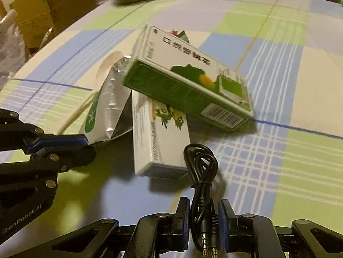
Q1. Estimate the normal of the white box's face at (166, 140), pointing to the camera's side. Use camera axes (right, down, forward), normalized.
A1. (0.54, -0.45, -0.72)

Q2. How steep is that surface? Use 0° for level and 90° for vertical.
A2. 44°.

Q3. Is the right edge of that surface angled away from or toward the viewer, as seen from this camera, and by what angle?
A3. Away from the viewer by 35°.

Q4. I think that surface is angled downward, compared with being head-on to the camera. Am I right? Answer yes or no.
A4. No.

